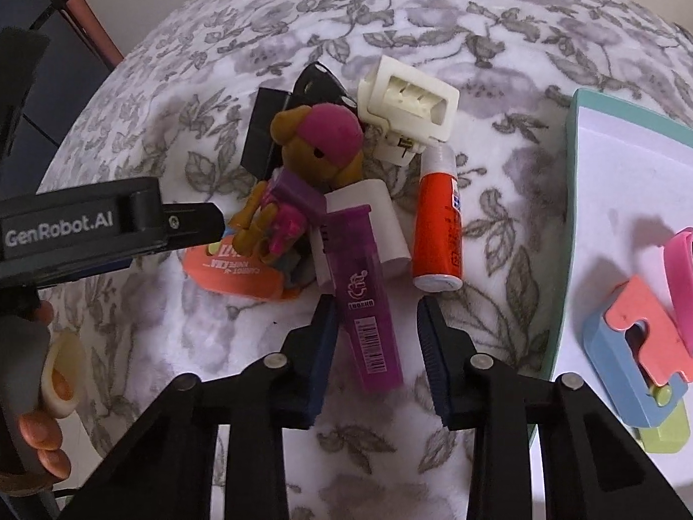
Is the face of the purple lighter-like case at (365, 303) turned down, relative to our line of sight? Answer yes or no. yes
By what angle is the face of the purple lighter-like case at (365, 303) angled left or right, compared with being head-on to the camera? left by 4 degrees
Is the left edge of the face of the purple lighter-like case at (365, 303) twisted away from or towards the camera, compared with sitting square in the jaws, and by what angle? away from the camera by 2 degrees
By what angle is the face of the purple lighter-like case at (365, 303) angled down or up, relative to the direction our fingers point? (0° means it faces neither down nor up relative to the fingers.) up by 8 degrees
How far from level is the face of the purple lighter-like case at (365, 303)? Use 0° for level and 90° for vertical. 32 degrees
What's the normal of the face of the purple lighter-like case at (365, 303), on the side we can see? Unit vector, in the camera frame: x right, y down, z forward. x=-0.13, y=0.24, z=-0.96
